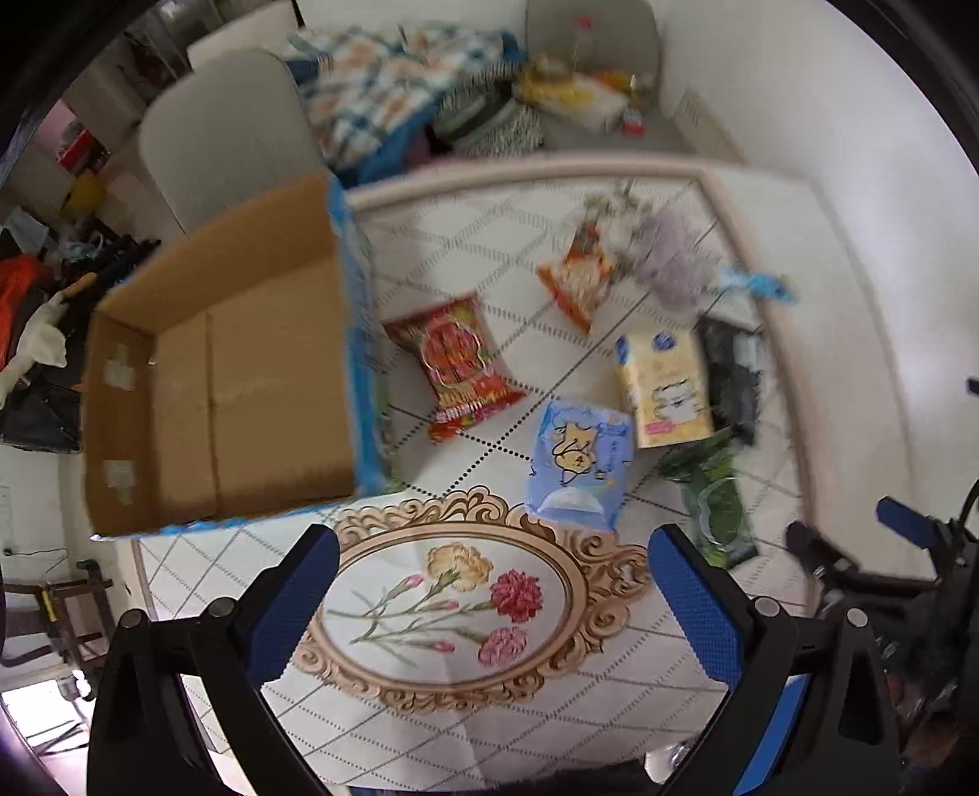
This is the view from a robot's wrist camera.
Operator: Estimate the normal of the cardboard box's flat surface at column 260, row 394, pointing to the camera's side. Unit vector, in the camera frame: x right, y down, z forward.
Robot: (-0.02, -0.20, -0.98)
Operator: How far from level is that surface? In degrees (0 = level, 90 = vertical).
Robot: 0°.
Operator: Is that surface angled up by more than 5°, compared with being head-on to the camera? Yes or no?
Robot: Yes.
